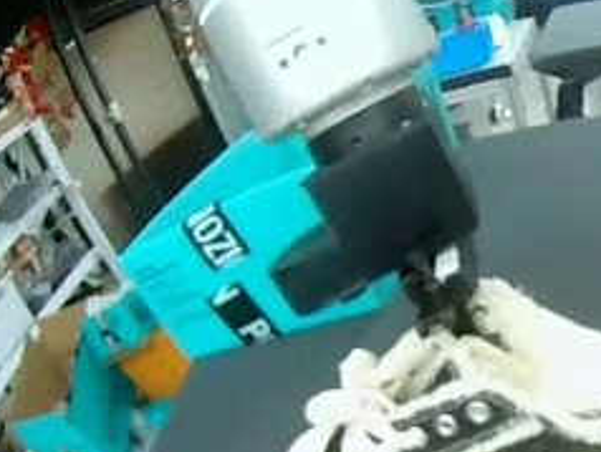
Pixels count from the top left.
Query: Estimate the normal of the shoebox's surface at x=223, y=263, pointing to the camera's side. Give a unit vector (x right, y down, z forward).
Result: [-0.37, 0.50, -0.78]
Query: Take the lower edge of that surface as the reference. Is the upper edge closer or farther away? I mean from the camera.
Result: Closer.
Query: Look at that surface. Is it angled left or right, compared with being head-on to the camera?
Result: Left.
